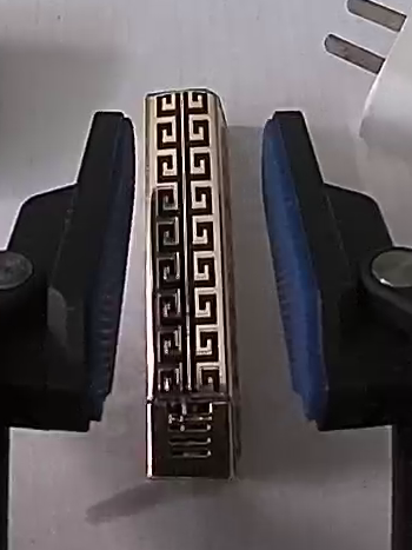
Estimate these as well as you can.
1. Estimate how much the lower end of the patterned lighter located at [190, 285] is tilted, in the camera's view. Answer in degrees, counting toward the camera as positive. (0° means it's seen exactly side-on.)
12
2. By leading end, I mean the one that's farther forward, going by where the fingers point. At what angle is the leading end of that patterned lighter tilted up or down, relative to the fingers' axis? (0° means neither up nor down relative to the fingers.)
37 degrees up
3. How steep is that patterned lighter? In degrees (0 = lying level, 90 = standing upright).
1 degree
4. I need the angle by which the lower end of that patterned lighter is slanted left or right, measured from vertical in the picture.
1 degree right
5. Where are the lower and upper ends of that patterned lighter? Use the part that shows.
[194, 478] and [185, 90]
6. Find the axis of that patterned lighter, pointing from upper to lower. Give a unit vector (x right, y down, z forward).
[0.03, 0.98, -0.21]
